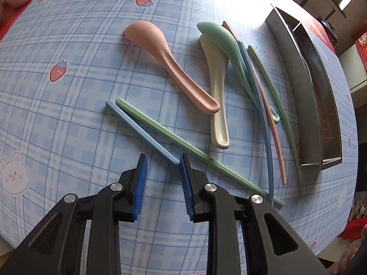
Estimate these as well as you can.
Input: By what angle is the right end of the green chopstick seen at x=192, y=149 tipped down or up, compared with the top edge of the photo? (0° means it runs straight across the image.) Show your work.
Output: Ends: right x=268, y=196; left x=116, y=99
Result: Down by 32 deg.
